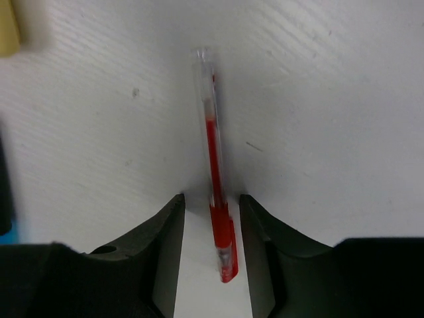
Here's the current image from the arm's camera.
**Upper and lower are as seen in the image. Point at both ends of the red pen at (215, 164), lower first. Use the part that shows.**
(229, 282) and (200, 47)

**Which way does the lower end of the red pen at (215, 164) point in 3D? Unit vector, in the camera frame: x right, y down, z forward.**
(0.11, 0.89, 0.45)

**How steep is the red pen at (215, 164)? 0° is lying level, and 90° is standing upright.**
3 degrees.

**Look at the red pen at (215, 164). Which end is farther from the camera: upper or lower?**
Lower.

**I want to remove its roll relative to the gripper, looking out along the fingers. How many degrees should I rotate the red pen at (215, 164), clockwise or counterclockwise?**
Turn it clockwise by 6 degrees.

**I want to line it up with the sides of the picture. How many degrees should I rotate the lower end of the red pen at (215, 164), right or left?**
Turn it left by 7 degrees.

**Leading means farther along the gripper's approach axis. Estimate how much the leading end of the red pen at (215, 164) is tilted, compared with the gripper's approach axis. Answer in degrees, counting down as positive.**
-69

